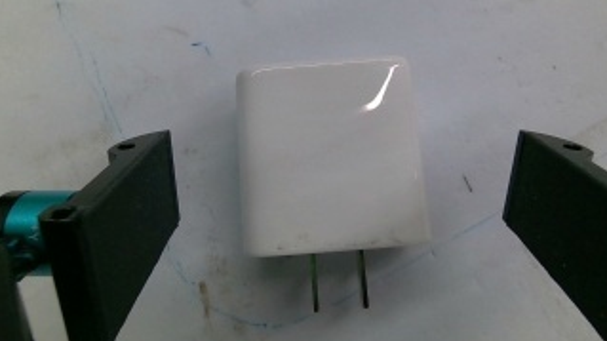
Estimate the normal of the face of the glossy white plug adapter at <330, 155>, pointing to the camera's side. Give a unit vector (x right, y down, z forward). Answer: (-0.01, -0.13, -0.99)
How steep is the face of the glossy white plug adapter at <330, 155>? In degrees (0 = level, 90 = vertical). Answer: 0 deg
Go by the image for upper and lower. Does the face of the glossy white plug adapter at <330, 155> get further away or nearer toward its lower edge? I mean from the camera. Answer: nearer
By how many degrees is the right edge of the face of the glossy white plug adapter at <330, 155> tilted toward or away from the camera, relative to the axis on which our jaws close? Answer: 0 deg
